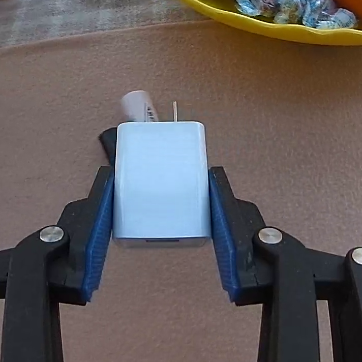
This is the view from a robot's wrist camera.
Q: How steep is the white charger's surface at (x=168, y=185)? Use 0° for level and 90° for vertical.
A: 10 deg
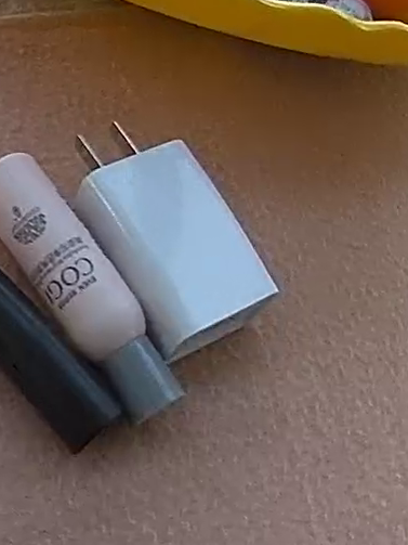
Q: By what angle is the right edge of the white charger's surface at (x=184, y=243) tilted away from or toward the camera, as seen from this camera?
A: away by 22 deg
